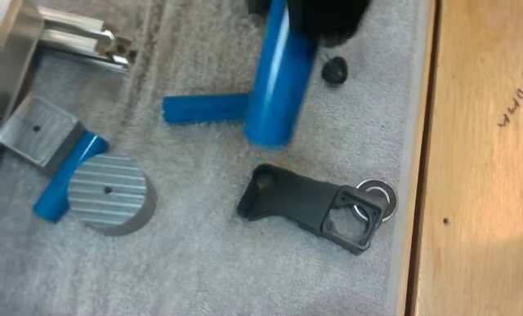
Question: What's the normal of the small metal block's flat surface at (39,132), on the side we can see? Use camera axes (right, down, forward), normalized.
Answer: [-0.01, -0.32, -0.95]

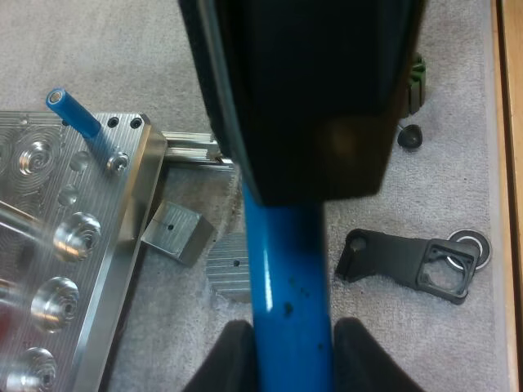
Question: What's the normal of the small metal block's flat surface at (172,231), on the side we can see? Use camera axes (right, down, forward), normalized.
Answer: [-0.27, -0.37, -0.89]

